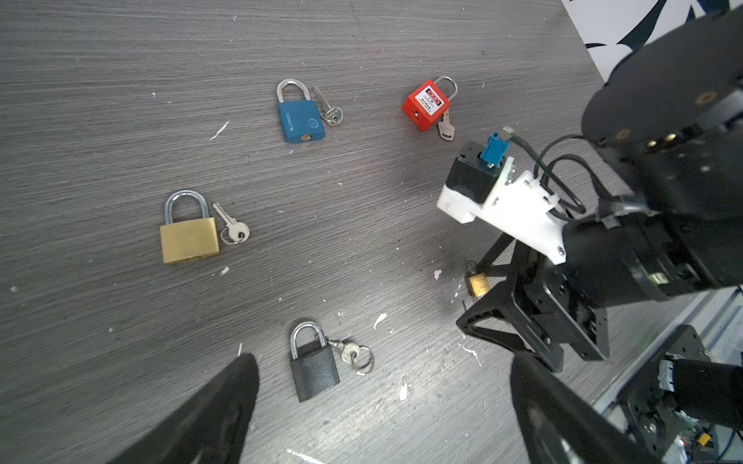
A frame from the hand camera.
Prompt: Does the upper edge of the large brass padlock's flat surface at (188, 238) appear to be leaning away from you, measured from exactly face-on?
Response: yep

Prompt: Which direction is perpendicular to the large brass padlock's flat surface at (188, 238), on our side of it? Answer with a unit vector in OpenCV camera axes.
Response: (0.30, -0.22, -0.93)

